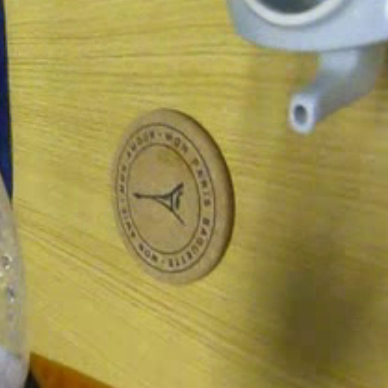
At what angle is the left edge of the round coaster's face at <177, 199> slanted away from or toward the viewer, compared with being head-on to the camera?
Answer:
Away by 48 deg.
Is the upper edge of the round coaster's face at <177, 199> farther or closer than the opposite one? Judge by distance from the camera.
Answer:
Closer.
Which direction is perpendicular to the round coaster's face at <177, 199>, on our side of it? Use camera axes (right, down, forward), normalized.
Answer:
[-0.71, 0.21, -0.67]
